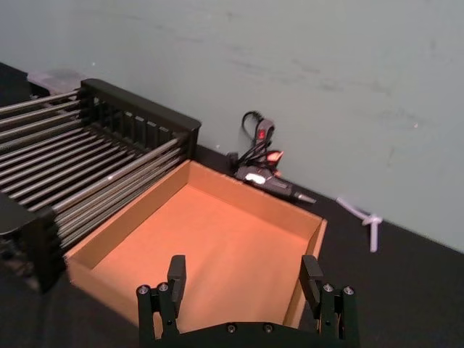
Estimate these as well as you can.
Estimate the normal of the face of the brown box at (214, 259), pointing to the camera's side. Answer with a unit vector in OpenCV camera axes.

(0.19, -0.81, -0.56)

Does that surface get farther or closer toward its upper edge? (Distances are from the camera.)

Farther.

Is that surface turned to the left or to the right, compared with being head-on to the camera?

To the right.

